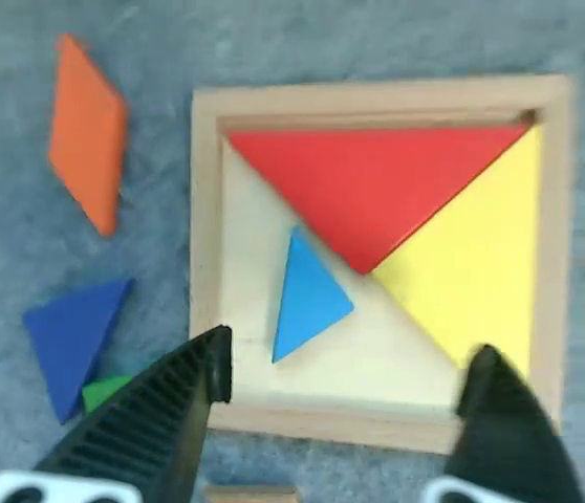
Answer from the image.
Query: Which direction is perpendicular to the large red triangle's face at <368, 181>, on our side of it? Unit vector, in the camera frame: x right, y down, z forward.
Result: [-0.14, 0.02, -0.99]
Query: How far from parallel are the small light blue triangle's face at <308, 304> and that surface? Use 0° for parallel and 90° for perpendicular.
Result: 1°
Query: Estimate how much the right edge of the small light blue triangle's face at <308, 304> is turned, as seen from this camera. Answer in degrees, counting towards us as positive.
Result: 6
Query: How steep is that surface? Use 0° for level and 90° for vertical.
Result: 2°
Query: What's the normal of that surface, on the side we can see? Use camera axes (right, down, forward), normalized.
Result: [-0.13, 0.01, -0.99]
